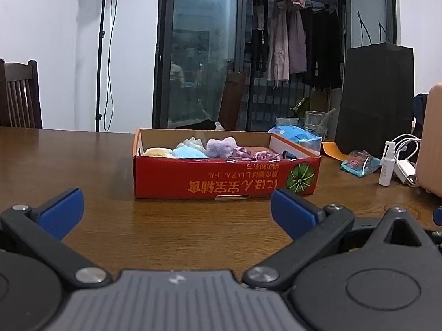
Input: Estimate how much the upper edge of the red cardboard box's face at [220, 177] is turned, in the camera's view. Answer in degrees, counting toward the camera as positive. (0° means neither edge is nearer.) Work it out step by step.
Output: Normal (right, down, forward): (0.24, 0.35, -0.91)
Result: 23
